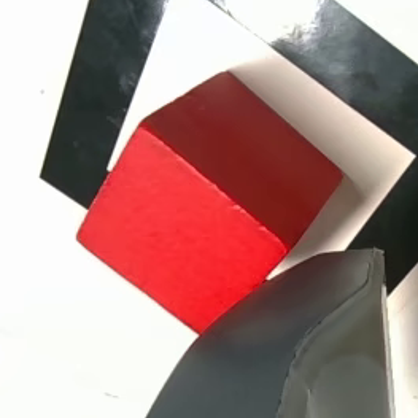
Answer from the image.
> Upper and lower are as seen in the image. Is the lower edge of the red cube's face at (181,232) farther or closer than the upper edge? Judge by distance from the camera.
farther
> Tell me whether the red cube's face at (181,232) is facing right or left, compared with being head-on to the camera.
left
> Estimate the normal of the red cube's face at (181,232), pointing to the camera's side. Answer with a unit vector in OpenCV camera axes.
[-0.45, 0.43, -0.78]
